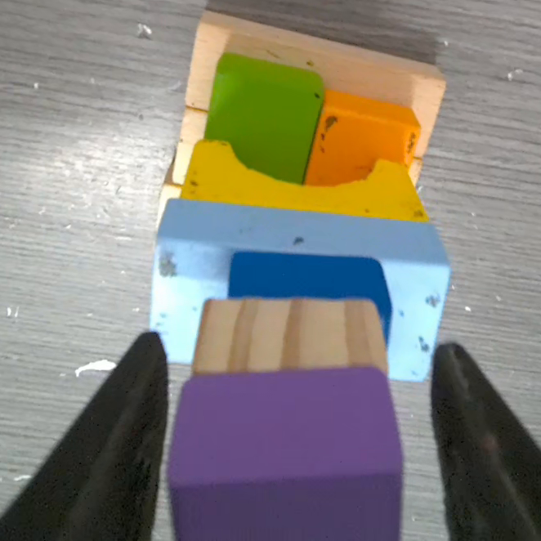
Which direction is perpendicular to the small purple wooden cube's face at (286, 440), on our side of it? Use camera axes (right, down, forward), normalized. (0.01, -0.76, -0.65)
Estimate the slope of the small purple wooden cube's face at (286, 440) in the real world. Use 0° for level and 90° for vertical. 88°
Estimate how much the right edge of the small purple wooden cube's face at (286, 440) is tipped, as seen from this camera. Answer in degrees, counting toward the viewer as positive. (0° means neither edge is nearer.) -2
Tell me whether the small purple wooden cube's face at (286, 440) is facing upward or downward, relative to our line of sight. Up
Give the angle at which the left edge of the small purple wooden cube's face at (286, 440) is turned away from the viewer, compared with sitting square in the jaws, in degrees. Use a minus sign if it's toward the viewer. -2
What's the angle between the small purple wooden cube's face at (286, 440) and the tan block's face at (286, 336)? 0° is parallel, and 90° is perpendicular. 6°
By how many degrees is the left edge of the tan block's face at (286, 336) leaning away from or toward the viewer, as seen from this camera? 4° toward
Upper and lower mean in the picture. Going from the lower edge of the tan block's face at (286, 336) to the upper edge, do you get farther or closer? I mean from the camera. Farther
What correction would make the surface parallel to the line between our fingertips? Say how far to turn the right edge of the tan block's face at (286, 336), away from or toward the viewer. Turn it 3° toward the viewer
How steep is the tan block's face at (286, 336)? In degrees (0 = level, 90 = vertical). 86°
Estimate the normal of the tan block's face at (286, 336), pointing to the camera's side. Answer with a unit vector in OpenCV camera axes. (0.03, -0.83, -0.56)
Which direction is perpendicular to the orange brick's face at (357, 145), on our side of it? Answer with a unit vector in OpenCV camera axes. (-0.01, 0.51, -0.86)
